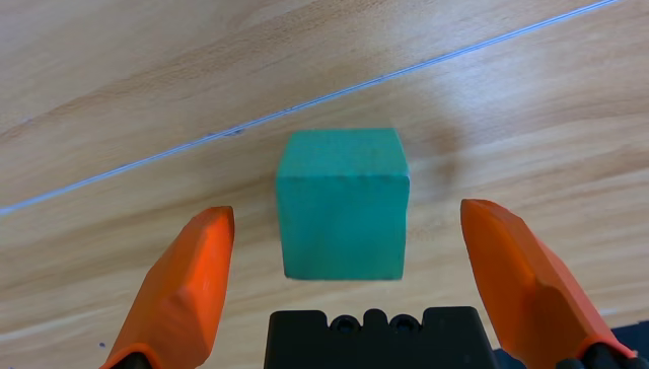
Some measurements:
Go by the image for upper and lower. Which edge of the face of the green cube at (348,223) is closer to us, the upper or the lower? The upper edge
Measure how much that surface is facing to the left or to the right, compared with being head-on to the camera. 0 degrees
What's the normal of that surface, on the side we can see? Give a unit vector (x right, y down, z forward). [-0.05, 0.45, -0.89]
